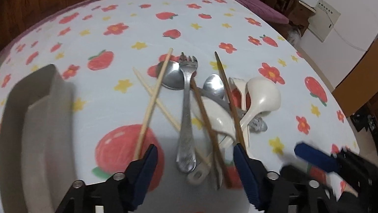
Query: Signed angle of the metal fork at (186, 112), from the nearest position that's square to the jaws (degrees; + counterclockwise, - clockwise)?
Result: 0
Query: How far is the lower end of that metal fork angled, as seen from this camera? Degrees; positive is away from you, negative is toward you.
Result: -30
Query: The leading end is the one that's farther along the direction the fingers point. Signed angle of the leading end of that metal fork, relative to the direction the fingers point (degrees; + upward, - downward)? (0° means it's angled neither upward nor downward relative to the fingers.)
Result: 47
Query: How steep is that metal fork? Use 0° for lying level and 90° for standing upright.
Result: 5°.
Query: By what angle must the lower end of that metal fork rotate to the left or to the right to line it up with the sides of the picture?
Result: Turn it right by 2°.
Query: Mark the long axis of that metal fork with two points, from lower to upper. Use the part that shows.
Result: (185, 173) and (188, 52)
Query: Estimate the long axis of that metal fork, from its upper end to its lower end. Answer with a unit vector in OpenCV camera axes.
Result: (-0.02, 0.88, -0.47)
